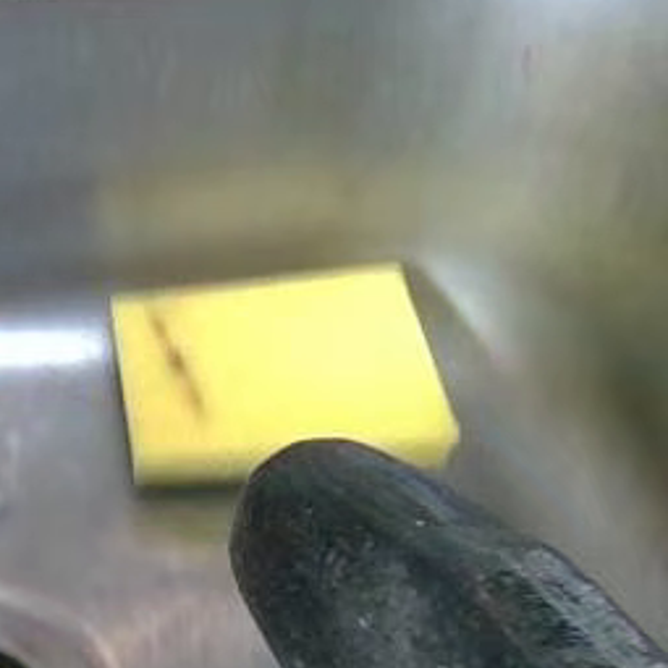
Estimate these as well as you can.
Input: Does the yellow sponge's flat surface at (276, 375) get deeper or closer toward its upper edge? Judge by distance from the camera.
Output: deeper
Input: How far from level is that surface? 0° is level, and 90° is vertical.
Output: 11 degrees
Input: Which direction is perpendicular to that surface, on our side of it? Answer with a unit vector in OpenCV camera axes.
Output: x=0.15, y=-0.55, z=-0.82
